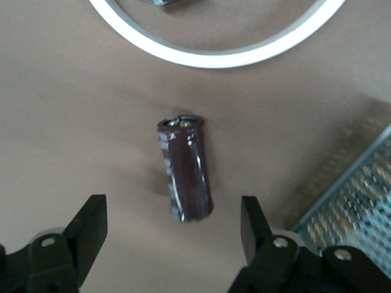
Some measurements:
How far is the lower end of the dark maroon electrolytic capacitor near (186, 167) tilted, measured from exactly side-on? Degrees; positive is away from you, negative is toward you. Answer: 21
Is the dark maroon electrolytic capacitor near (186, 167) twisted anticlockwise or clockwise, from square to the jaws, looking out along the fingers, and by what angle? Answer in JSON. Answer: {"direction": "anticlockwise", "degrees": 6}
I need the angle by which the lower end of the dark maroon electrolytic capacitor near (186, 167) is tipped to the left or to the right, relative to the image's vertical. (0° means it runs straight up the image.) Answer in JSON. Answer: {"direction": "right", "degrees": 8}
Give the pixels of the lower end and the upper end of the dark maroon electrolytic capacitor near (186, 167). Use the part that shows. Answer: (193, 221) and (179, 116)
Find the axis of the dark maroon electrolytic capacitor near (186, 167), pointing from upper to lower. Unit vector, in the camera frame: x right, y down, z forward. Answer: x=0.13, y=0.94, z=0.30
